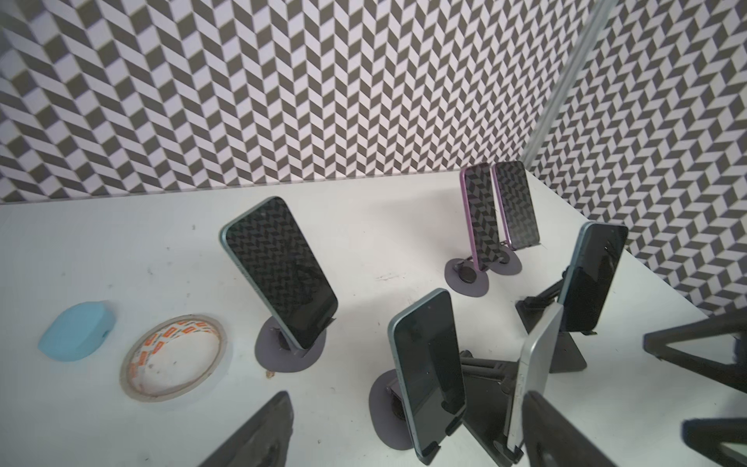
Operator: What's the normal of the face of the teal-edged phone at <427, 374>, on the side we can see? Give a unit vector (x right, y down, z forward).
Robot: (0.54, 0.11, -0.83)
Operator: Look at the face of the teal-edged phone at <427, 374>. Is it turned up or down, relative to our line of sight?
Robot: Down.
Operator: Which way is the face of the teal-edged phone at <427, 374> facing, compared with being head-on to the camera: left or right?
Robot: Right.
